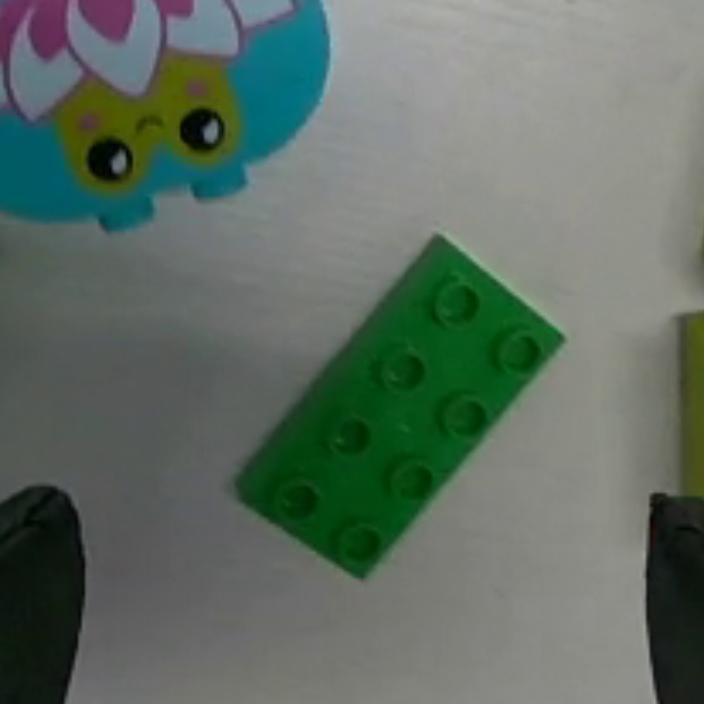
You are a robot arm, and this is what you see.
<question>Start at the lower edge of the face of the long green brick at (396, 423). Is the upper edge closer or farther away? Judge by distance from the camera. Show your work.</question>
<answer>Normal (right, down, forward): x=0.16, y=0.29, z=-0.94
Result: Closer</answer>
